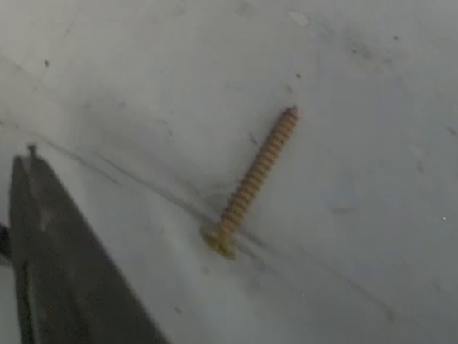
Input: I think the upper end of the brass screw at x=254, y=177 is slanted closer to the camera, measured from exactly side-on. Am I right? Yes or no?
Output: no
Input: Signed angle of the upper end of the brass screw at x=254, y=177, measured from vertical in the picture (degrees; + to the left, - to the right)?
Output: -30
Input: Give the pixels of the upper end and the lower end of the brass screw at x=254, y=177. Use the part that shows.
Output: x=296, y=106 and x=212, y=249
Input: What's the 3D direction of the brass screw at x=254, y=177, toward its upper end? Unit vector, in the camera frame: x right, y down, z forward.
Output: (0.52, -0.76, 0.39)
